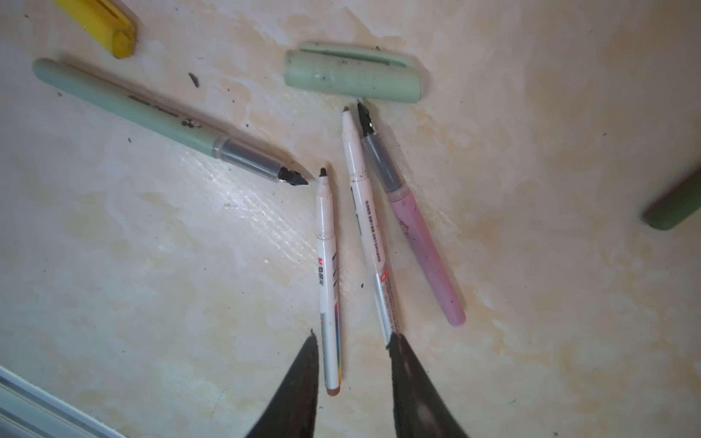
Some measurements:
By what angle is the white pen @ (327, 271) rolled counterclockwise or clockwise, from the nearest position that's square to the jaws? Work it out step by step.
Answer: Ends: upper (322, 168); lower (333, 395)
Axis, lower to upper (right, down, forward): x=-0.02, y=-0.95, z=-0.32
Fingers: x=0.00, y=-0.49, z=0.87
Result: CCW by 1 degree
